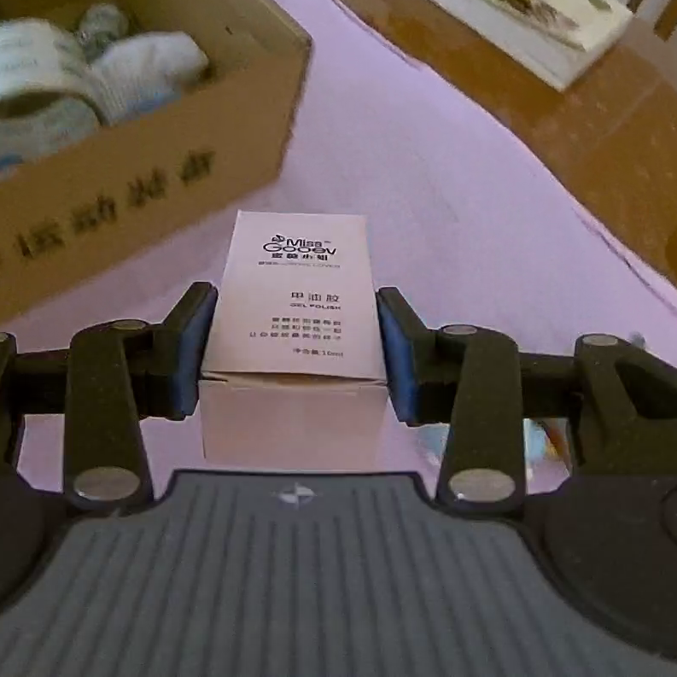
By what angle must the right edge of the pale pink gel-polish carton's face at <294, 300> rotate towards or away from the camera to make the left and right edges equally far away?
turn it towards the camera by 4 degrees
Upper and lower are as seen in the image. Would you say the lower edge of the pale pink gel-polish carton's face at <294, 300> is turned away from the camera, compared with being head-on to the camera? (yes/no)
no
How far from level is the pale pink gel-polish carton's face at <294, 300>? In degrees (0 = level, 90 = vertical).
26 degrees
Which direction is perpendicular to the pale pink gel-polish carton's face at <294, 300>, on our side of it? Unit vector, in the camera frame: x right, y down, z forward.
(0.07, -0.77, -0.63)
